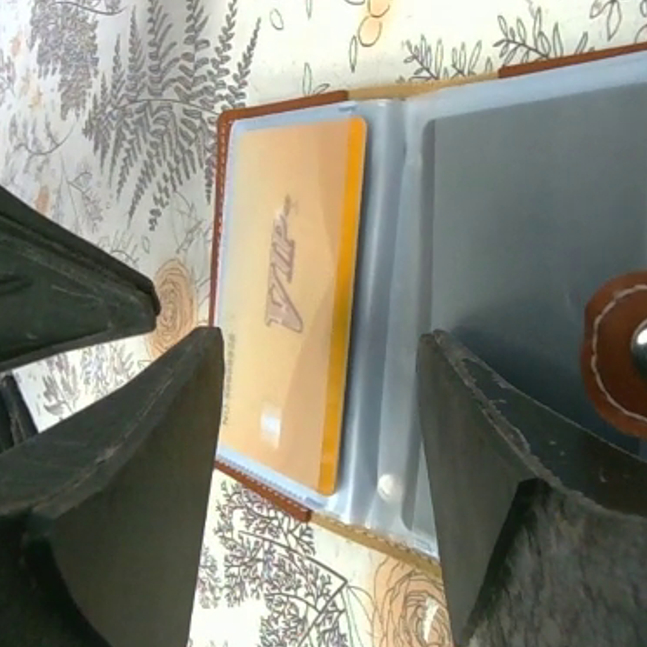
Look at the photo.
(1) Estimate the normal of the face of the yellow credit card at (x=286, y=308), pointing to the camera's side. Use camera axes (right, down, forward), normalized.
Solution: (-0.78, 0.00, -0.62)
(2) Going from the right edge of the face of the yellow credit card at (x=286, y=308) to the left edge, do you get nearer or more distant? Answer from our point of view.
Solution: more distant
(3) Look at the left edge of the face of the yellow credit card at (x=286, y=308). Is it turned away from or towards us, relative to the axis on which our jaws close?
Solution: away from us
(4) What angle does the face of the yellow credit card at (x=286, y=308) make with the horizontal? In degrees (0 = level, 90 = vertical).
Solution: 2 degrees
